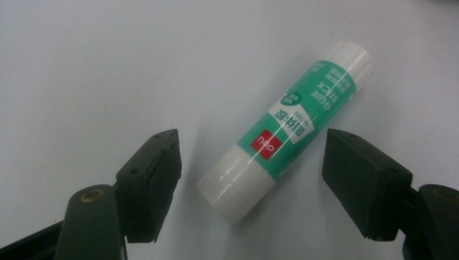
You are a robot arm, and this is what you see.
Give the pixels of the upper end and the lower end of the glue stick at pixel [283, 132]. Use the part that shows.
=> [361, 47] and [214, 207]
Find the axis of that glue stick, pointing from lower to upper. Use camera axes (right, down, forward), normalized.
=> (0.68, -0.73, 0.05)
